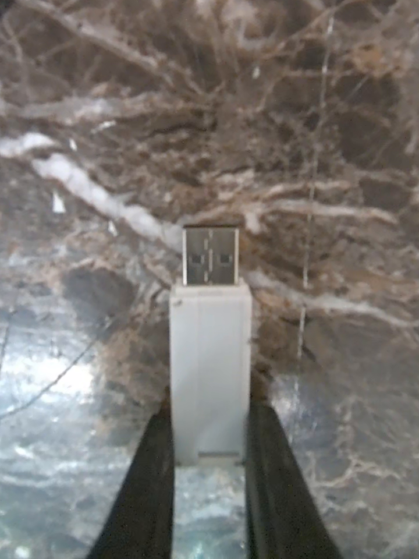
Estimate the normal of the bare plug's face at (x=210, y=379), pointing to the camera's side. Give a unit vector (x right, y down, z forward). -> (0.01, 0.31, -0.95)
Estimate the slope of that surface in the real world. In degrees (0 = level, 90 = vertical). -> 3 deg.
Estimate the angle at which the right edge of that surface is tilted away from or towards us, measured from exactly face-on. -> 1 deg away.
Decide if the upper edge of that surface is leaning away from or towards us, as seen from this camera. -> Towards.
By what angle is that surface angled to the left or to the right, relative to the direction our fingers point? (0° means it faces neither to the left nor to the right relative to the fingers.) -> 1 deg right.
